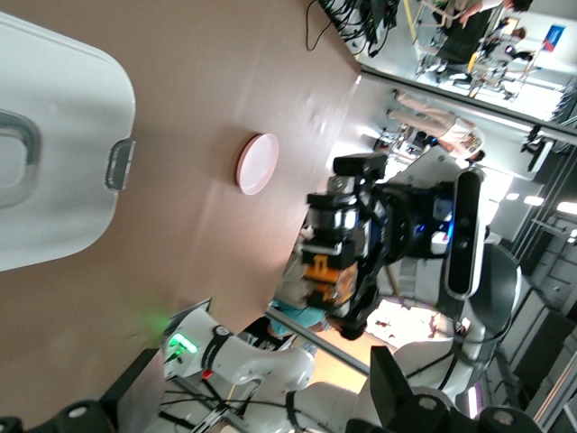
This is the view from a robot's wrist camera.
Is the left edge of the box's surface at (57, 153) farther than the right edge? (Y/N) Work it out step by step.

Normal (right, down, forward): x=0.82, y=0.43, z=-0.37
Result: N

